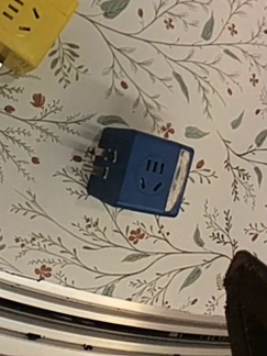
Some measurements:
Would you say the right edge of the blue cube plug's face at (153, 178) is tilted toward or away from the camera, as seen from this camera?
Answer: Away.
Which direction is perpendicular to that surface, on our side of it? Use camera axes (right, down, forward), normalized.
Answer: [0.48, 0.14, -0.86]
